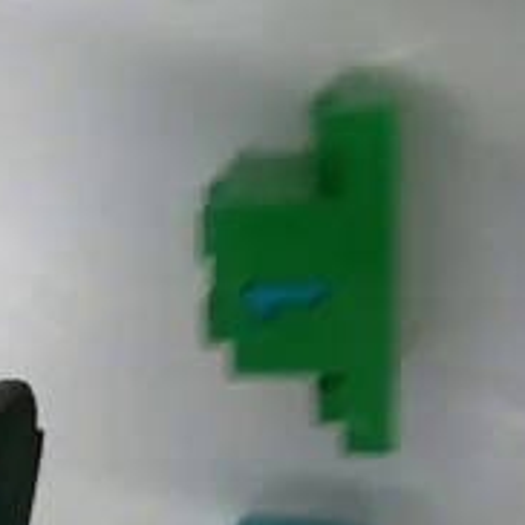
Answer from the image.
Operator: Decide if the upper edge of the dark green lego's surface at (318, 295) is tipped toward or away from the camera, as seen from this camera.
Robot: toward
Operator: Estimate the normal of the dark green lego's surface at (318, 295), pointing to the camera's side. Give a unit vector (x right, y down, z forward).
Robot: x=-0.03, y=0.34, z=-0.94
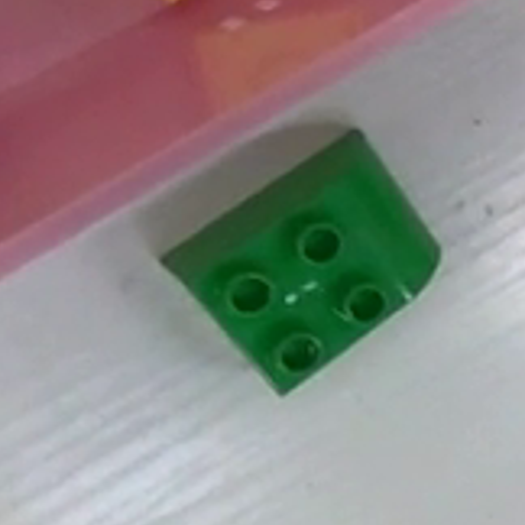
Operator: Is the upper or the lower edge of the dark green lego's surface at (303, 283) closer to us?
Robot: upper
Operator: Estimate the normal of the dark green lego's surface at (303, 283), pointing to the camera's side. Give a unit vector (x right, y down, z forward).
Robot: x=0.25, y=0.20, z=-0.95
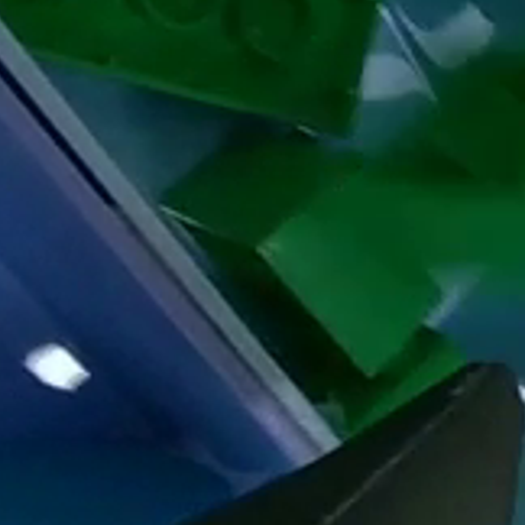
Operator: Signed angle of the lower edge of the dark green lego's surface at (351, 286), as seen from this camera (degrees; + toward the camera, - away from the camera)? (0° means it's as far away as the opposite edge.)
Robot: -15
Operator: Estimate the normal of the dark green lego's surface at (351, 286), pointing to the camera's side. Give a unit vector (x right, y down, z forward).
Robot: x=0.48, y=0.20, z=-0.85
